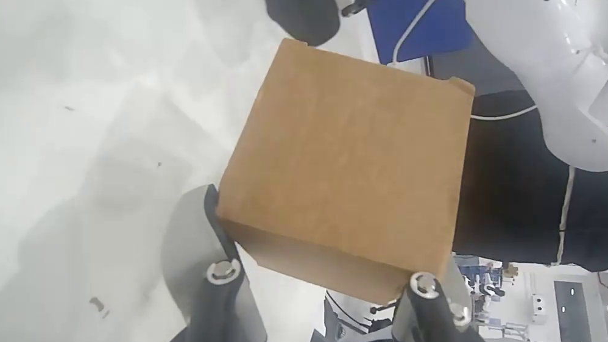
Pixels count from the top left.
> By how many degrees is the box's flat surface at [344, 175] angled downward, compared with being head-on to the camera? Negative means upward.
-23
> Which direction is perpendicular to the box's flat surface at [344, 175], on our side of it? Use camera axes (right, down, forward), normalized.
[-0.06, -0.41, -0.91]
